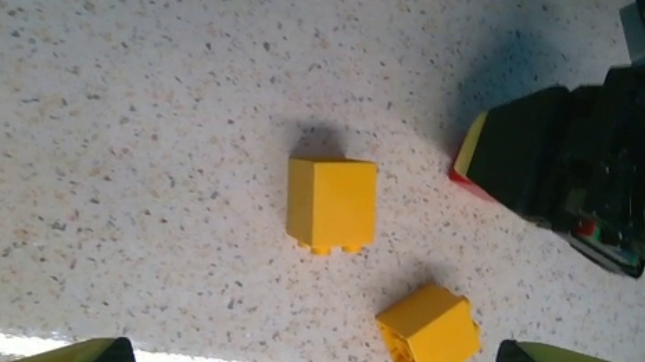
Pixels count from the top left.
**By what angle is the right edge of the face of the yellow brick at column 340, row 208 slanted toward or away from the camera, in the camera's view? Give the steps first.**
Normal (right, down, forward): (0.40, 0.14, -0.91)
Result: Away from the camera by 26°

